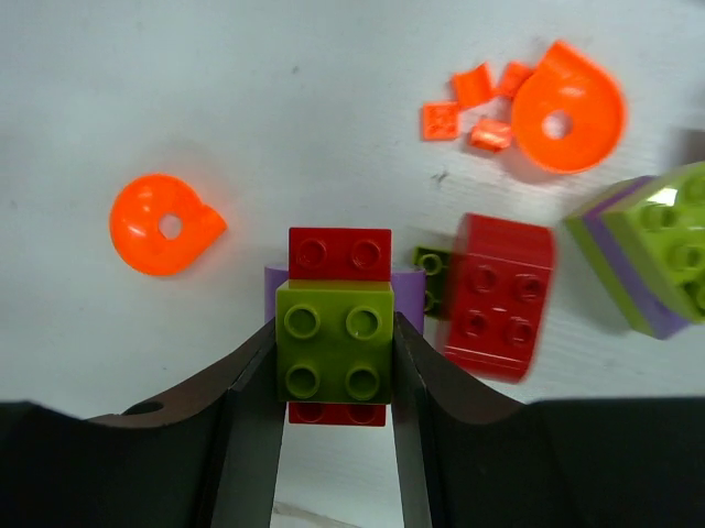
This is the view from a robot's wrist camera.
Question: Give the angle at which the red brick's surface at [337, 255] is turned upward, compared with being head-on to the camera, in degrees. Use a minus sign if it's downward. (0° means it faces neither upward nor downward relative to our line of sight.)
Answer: 3

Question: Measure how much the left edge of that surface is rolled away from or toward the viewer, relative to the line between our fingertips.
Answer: 0°.

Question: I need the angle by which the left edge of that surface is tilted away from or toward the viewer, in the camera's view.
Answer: Away from the viewer by 3°.

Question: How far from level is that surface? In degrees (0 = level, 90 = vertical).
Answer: 7°.

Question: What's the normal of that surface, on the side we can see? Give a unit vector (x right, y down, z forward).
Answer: [-0.01, -0.03, -1.00]

